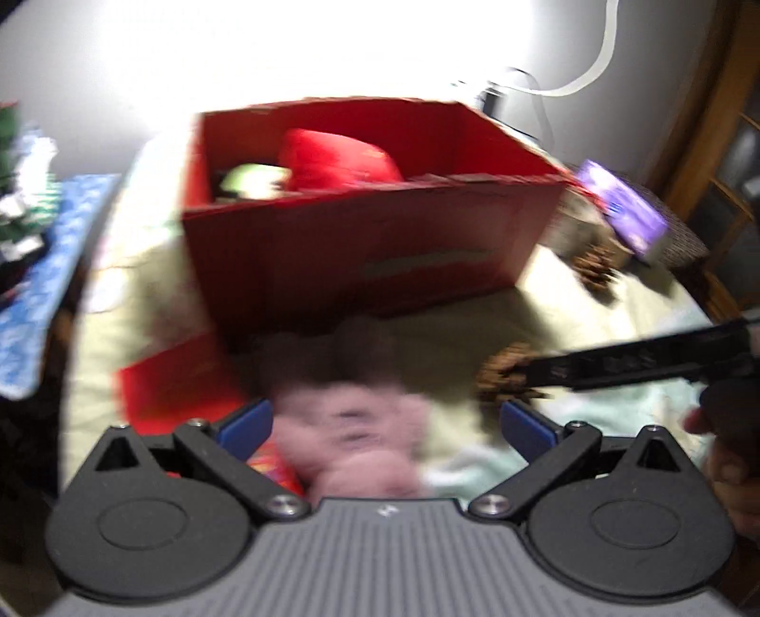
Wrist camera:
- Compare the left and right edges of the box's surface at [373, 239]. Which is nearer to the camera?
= the left edge
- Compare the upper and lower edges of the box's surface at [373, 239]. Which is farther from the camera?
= the lower edge
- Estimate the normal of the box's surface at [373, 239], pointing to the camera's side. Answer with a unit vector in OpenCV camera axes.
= x=0.37, y=0.72, z=-0.59
